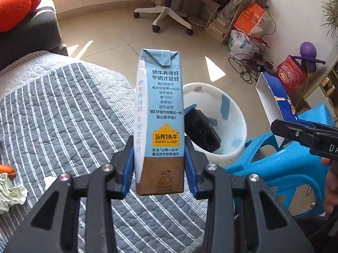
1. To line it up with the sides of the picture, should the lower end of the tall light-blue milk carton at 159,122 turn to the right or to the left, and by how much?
turn it left by 1°
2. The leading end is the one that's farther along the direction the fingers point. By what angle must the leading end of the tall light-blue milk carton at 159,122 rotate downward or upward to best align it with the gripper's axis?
turn it down by 57°
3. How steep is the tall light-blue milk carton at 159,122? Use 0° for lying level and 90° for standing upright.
16°
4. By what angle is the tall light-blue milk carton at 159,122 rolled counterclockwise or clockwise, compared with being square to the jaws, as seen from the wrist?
CCW by 1°
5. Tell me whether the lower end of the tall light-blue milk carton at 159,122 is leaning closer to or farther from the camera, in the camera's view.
closer
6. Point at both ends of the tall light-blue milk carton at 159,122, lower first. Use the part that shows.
160,196 and 159,48
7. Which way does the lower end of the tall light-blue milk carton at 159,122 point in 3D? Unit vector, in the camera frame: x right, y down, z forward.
(0.02, 0.99, -0.16)
